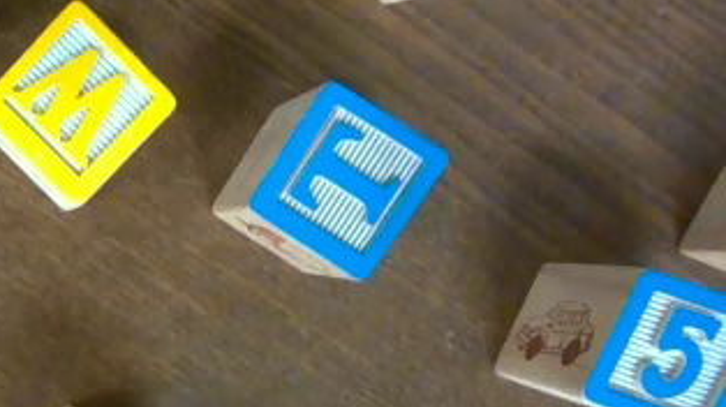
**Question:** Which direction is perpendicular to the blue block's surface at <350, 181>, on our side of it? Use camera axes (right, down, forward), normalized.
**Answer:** [0.39, -0.02, -0.92]

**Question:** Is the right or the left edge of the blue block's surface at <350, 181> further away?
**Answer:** Right

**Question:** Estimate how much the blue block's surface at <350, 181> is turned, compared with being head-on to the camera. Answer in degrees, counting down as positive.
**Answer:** -3

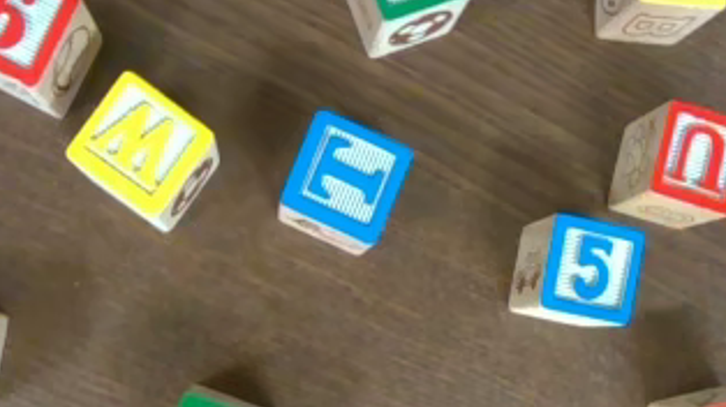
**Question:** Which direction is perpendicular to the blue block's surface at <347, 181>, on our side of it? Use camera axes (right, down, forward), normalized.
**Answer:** [0.12, -0.17, -0.98]

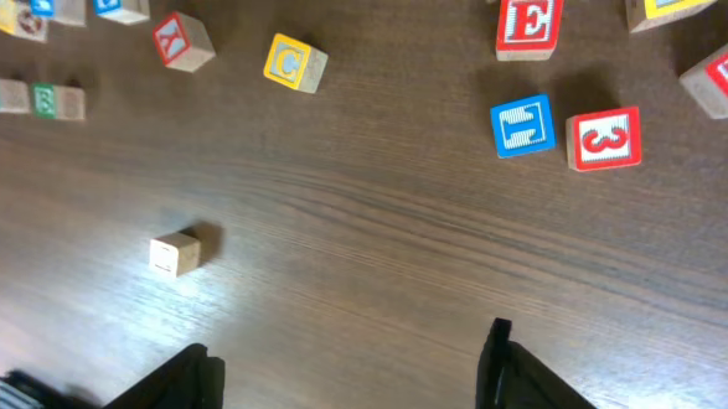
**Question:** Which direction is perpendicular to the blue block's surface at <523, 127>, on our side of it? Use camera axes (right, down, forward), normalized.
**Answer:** [-0.33, 0.15, -0.93]

